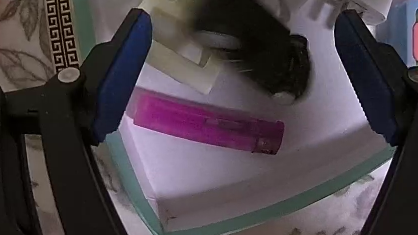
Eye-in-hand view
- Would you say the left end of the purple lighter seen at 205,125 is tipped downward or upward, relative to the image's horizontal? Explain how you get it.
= Ends: left 130,103; right 282,139
Result: Upward.
